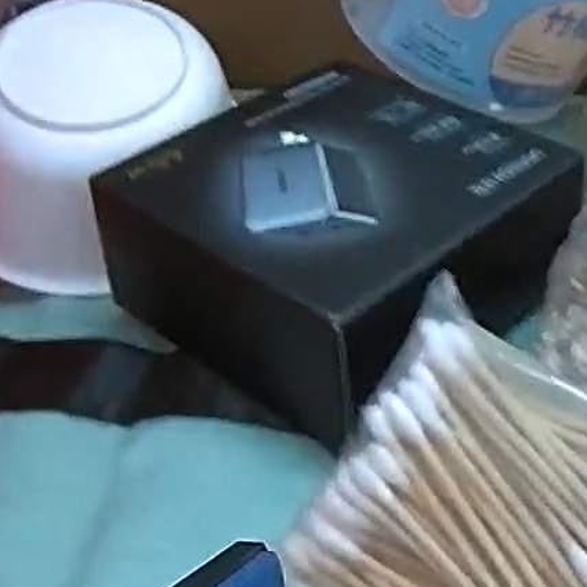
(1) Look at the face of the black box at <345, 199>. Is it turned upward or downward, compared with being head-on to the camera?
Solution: Up.
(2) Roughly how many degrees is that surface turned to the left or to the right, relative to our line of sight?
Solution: Left by 4 degrees.
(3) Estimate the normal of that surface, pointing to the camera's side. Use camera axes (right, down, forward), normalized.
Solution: (-0.08, -0.79, -0.61)
